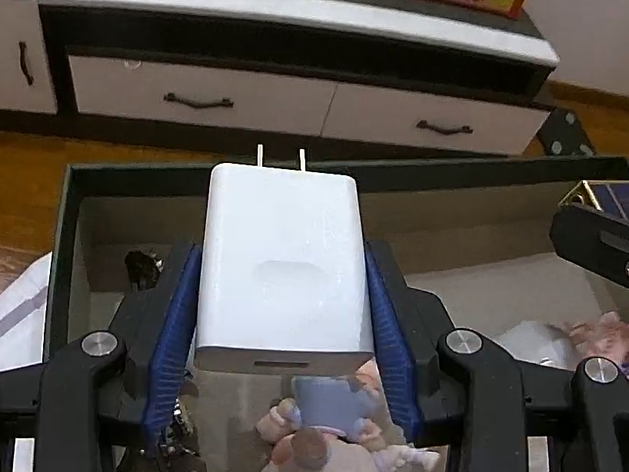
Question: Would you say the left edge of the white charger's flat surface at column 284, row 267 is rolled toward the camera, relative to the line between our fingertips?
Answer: yes

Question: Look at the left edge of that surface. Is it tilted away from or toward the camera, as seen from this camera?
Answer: toward

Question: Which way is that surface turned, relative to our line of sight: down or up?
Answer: up

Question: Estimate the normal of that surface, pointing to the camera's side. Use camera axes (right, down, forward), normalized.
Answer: (0.22, -0.45, -0.87)

